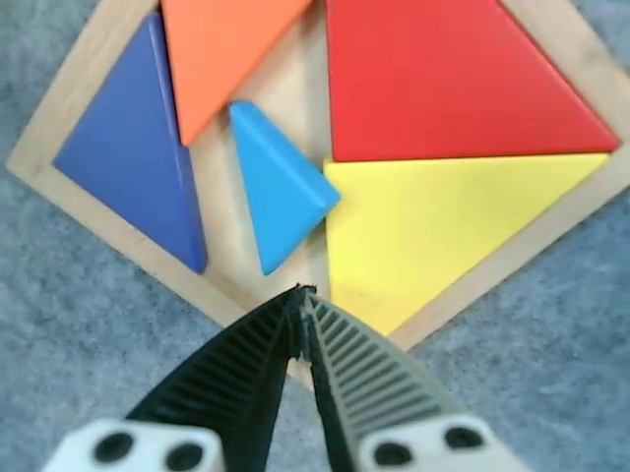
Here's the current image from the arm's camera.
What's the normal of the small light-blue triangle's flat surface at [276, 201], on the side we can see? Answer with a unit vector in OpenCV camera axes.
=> (-0.49, 0.43, -0.76)
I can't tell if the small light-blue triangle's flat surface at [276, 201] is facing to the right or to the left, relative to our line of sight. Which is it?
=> Left.
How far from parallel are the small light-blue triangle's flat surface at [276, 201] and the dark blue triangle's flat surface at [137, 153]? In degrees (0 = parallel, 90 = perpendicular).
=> 25 degrees.
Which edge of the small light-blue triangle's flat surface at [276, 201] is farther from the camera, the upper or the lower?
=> Lower.
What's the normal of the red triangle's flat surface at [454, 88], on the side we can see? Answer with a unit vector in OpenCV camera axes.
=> (-0.06, 0.42, -0.91)
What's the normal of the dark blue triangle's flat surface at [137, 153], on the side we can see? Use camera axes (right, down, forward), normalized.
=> (-0.08, 0.42, -0.90)
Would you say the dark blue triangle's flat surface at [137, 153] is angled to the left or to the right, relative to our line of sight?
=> Left.
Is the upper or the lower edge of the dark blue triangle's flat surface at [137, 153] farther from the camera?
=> Lower.
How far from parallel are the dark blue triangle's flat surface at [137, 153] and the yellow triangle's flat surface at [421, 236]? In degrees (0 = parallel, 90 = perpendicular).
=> 2 degrees.
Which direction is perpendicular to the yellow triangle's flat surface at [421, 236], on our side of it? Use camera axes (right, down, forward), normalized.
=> (-0.06, 0.44, -0.90)
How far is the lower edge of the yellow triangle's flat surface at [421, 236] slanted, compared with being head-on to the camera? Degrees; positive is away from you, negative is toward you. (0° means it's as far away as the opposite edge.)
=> 26
